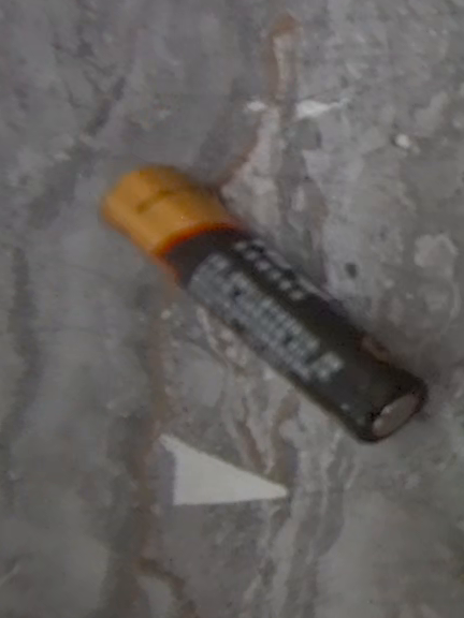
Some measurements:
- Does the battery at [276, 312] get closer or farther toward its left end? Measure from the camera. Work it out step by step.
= Ends: left [128, 173]; right [398, 428]
Axis, right to left (right, down, forward): (-0.54, -0.63, 0.56)
Result: farther
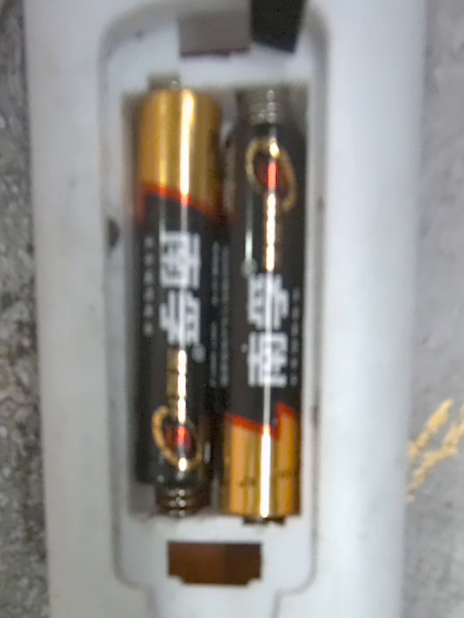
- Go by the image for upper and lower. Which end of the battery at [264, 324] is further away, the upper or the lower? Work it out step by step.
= Ends: lower [260, 520]; upper [268, 88]
Axis, upper to lower (right, down, forward): (-0.01, 0.98, -0.18)
Result: upper
